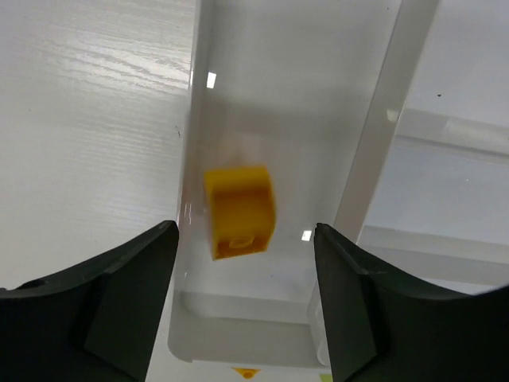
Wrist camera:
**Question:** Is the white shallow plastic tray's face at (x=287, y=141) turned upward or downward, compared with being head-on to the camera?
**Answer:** downward

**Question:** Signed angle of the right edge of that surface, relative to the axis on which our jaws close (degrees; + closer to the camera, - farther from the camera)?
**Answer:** -2

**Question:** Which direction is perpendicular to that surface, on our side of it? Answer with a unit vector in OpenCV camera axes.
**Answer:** (0.03, 0.38, -0.92)

